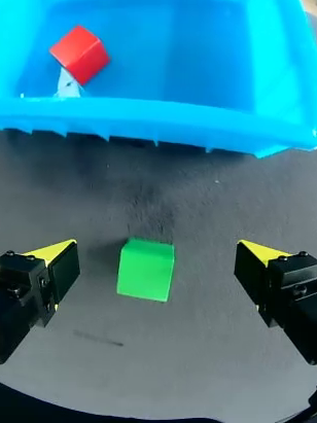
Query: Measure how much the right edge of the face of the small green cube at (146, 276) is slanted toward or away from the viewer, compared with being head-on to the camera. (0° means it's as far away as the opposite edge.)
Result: Toward the viewer by 3 deg.
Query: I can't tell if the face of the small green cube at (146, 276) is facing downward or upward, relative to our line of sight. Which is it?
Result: Downward.
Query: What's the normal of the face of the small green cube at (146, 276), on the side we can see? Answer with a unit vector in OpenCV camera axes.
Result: [0.00, 0.09, -1.00]
